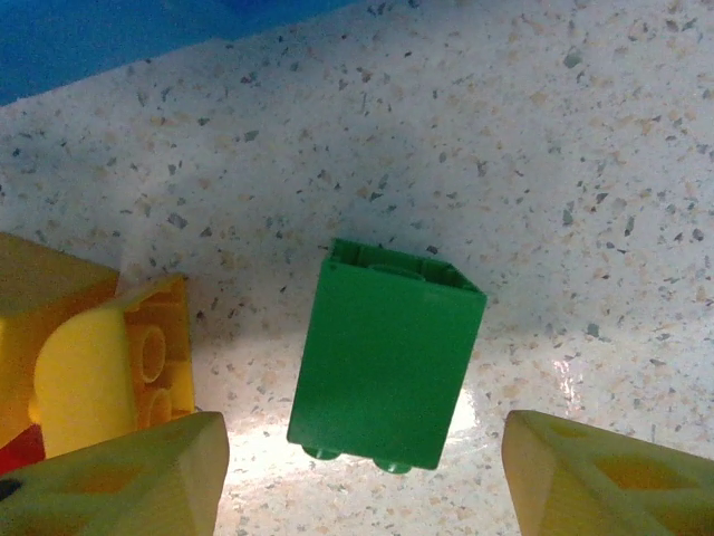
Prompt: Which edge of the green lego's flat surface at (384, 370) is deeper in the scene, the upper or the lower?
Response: The lower edge.

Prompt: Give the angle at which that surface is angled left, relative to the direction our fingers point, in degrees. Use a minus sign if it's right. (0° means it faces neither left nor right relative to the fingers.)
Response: -3

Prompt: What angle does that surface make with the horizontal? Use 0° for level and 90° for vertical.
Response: 3°.

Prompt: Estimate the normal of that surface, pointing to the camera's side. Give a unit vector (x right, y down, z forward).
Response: x=0.04, y=0.21, z=-0.98

